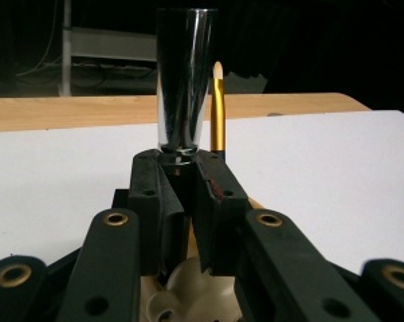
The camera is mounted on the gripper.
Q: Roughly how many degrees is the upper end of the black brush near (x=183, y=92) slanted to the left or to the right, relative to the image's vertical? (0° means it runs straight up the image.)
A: 2° right
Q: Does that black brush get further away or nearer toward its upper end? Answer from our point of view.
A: nearer
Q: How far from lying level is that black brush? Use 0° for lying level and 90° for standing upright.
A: 74°
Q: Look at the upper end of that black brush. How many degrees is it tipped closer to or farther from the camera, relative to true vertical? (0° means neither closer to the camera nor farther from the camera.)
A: 8° farther
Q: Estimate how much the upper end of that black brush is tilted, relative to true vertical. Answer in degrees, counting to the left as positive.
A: 14
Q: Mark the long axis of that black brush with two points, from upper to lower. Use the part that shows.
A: (x=186, y=8) and (x=180, y=167)
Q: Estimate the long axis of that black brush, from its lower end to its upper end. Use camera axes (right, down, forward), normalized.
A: [0.07, -0.87, -0.48]
